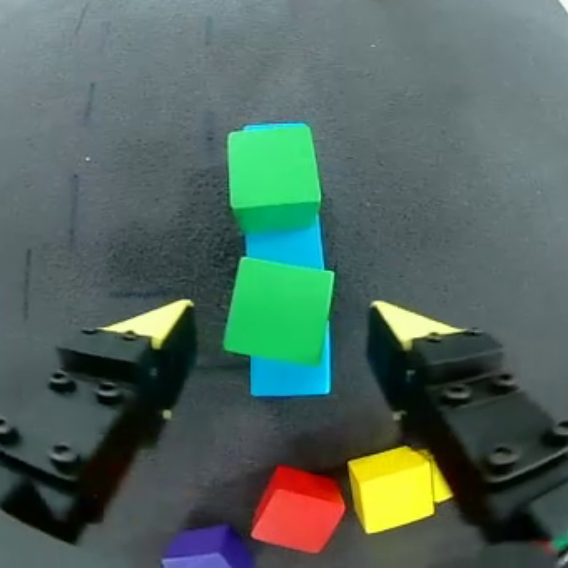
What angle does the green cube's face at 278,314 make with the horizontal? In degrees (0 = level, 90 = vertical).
1°
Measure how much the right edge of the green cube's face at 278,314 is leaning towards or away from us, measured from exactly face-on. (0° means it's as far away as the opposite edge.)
towards us by 2°
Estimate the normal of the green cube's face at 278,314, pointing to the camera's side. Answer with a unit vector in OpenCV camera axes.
x=-0.03, y=-0.12, z=-0.99
